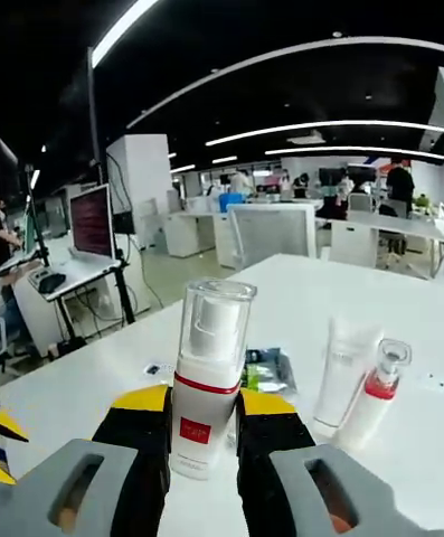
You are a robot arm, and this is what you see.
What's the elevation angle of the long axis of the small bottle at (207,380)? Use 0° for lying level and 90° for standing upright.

74°

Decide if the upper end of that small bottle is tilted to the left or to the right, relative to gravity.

Right

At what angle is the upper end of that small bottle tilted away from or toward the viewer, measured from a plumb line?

8° away

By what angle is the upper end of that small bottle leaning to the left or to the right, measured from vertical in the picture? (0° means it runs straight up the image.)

8° right

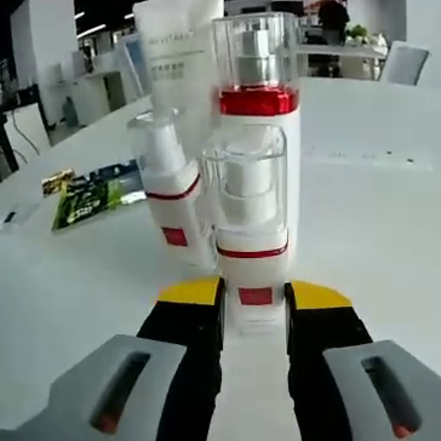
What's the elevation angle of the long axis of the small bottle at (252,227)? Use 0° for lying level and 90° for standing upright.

80°

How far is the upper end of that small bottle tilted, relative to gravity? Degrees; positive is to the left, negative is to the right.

-3

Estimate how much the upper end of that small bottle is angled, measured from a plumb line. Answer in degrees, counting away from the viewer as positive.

9

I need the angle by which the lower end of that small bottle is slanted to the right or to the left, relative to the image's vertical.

2° right

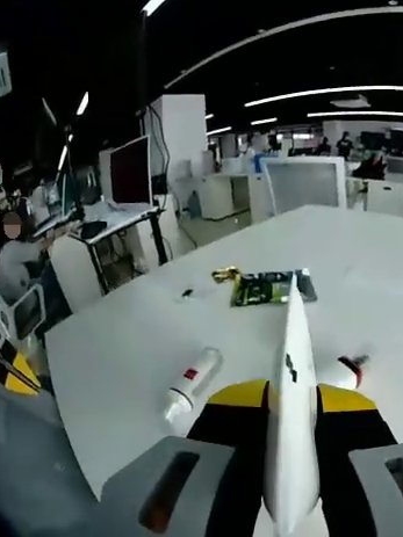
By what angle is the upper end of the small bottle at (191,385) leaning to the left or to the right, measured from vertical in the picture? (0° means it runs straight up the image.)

36° right

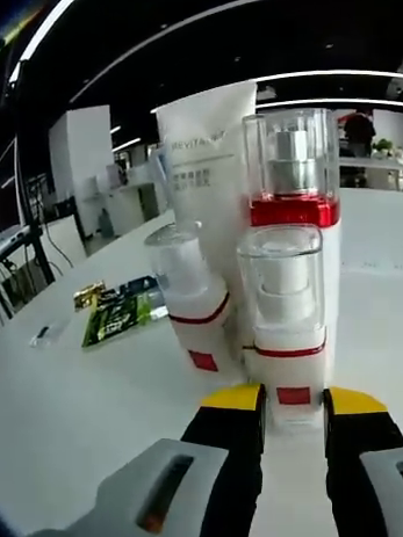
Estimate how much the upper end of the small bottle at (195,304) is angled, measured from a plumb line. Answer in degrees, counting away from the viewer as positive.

11

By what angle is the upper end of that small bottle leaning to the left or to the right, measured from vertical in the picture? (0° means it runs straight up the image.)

19° left

